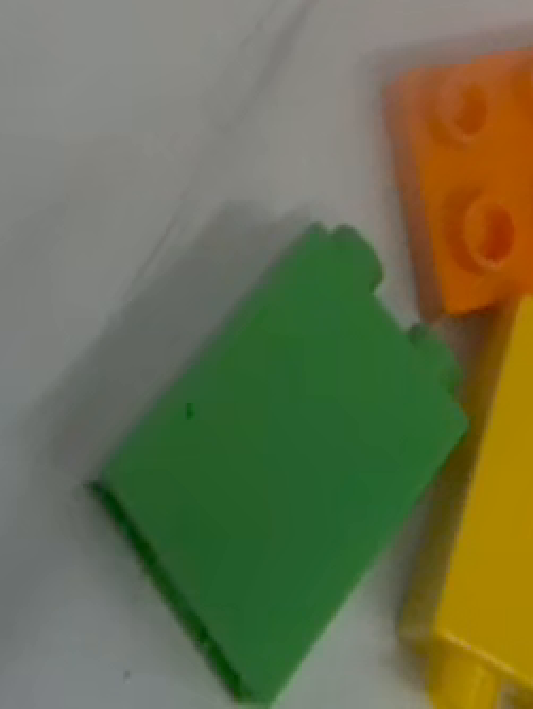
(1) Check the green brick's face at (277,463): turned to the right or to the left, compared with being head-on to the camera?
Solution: Right
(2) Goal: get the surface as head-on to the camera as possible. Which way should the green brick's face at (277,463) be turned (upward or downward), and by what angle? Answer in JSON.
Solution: {"turn": "down", "degrees": 5}
